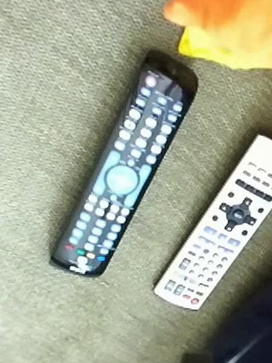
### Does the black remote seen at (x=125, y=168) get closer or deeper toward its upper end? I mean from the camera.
Closer

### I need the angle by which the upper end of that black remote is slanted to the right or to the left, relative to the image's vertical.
26 degrees to the right

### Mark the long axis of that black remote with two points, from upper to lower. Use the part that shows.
(x=178, y=61) and (x=74, y=273)

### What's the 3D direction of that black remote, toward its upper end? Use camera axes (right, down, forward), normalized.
(0.42, -0.81, -0.41)

